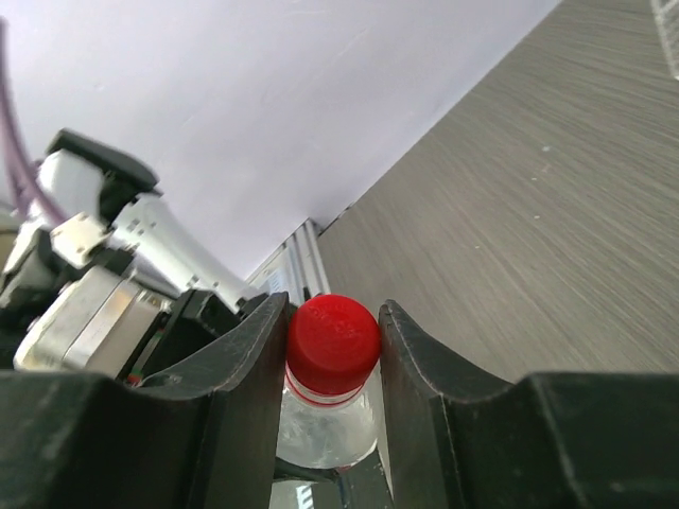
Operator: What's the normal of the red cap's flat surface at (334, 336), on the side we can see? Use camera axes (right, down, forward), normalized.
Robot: (0.10, -0.54, -0.84)
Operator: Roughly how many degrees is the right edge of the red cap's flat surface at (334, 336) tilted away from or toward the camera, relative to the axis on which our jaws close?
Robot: away by 5 degrees
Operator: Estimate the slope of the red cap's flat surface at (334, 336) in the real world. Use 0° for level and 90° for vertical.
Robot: 50 degrees
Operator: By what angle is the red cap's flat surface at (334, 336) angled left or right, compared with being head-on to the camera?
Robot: right by 5 degrees
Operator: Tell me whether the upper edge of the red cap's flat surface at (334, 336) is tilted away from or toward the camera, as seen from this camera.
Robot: away
